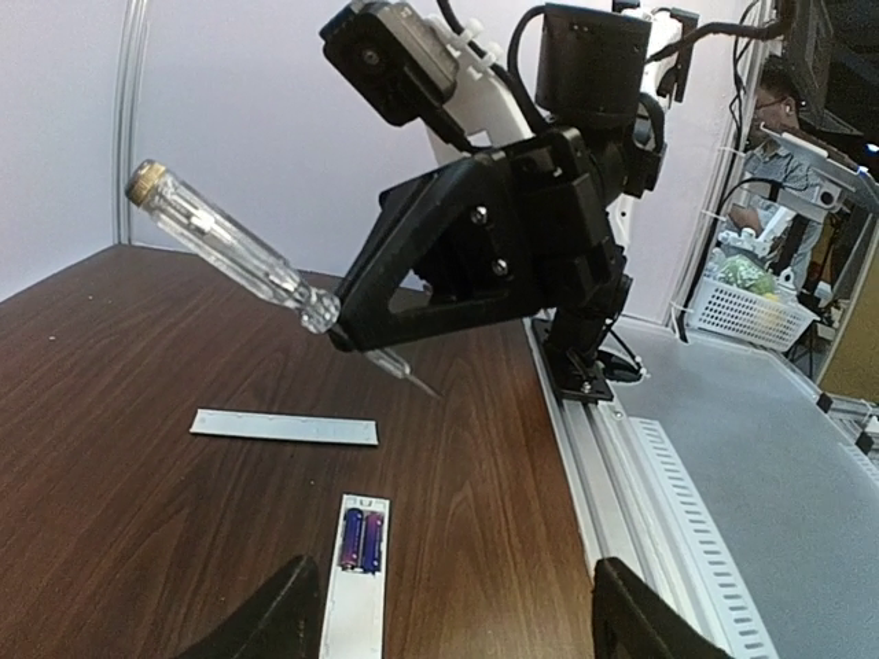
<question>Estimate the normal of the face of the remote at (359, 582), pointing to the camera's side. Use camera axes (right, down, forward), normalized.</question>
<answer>[0.17, -0.90, -0.41]</answer>
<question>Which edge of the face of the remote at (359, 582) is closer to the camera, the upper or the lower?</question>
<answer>lower</answer>
